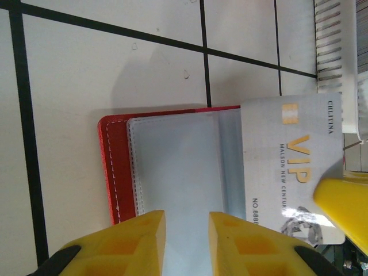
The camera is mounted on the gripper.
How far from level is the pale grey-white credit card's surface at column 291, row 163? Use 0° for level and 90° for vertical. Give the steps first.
Normal (right, down, forward): x=-0.15, y=0.06, z=-0.99
Up: x=0.65, y=-0.01, z=-0.76
Result: 50°
